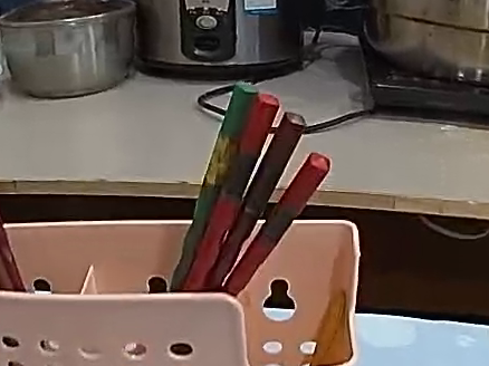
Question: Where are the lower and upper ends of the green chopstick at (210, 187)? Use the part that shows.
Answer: (174, 291) and (246, 83)

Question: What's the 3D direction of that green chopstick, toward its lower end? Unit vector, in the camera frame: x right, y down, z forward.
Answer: (-0.31, 0.82, 0.48)

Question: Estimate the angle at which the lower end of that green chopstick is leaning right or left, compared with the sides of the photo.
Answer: Left by 19 degrees

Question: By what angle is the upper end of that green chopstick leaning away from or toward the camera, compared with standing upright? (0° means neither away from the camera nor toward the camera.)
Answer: Toward by 8 degrees

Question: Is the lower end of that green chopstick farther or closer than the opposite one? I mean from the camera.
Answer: Farther

